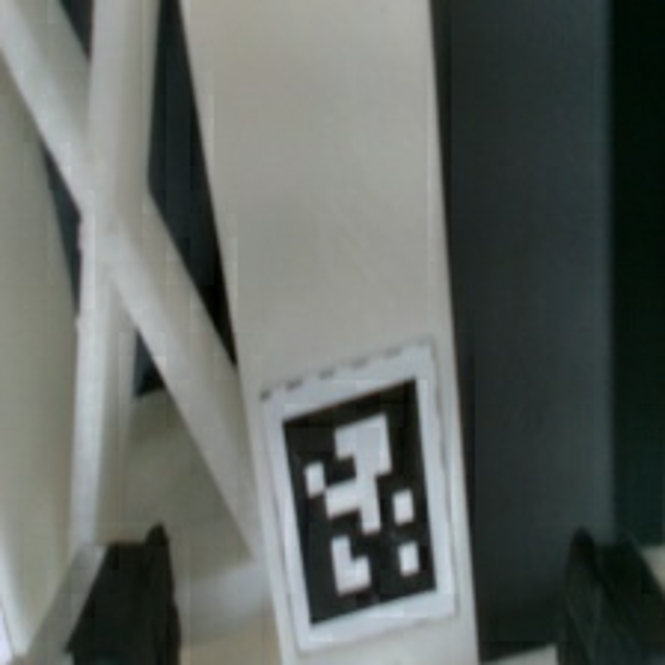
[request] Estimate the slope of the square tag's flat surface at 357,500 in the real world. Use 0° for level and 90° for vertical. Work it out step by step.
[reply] Normal (right, down, forward): x=-0.03, y=0.27, z=-0.96
Up: x=-0.02, y=0.31, z=-0.95
Result: 2°
